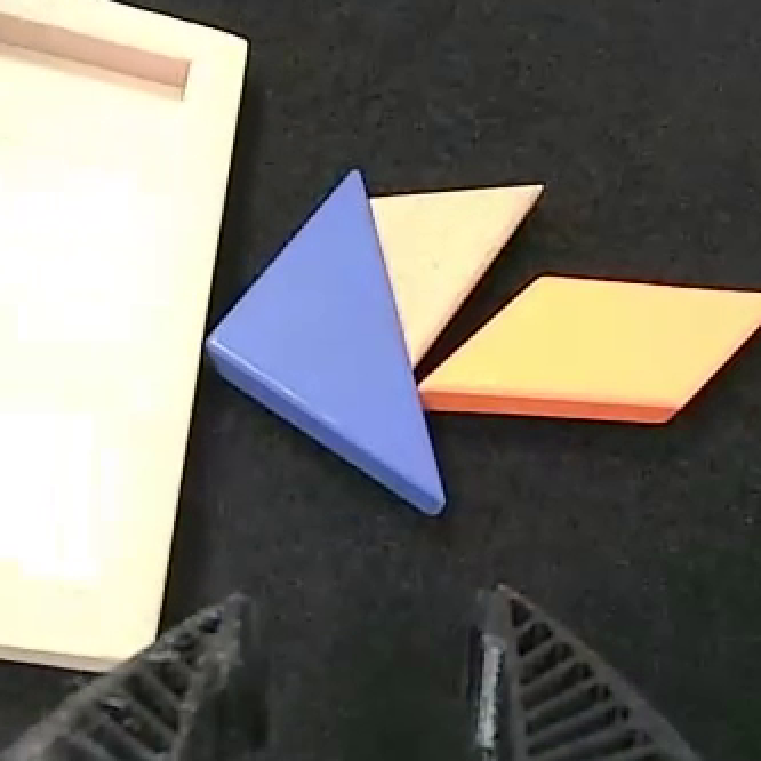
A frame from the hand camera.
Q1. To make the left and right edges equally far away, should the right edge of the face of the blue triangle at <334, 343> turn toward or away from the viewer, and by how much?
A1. turn it toward the viewer by 10 degrees

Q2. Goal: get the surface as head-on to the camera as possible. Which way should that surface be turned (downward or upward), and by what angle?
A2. turn it downward by 30 degrees

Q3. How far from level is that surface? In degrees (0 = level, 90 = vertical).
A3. 2 degrees

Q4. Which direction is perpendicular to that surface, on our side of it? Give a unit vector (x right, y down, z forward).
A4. x=0.18, y=-0.47, z=-0.86

